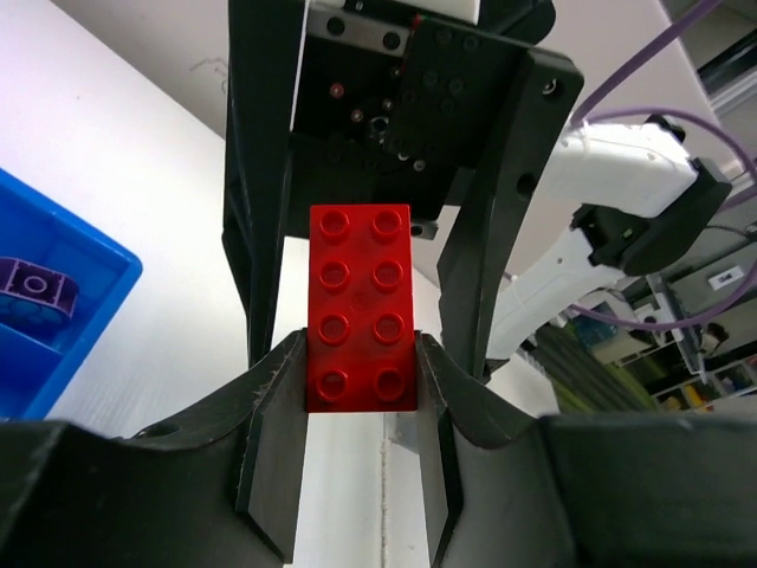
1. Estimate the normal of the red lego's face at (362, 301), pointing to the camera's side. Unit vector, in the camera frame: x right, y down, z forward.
[0.02, -0.24, -0.97]
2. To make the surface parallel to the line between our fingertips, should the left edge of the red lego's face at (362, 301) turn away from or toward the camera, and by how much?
turn it 2 deg away from the camera
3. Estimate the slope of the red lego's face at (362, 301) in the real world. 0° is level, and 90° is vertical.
53 deg
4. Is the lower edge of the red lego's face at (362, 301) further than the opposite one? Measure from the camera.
nope
